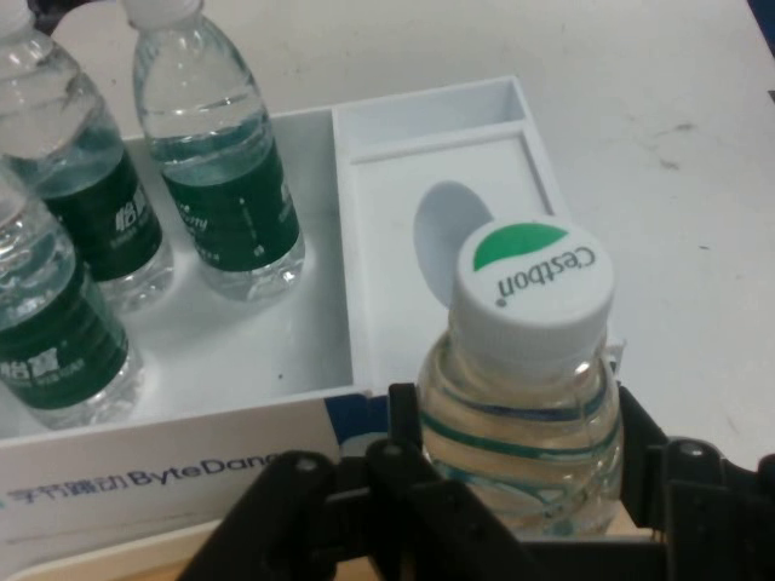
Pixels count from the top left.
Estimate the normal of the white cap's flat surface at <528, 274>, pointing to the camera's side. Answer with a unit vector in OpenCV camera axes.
x=-0.09, y=-0.69, z=-0.72
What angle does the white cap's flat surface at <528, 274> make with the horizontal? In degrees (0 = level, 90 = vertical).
4 deg
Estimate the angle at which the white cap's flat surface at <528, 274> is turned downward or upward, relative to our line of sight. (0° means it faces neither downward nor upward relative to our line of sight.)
45 deg upward
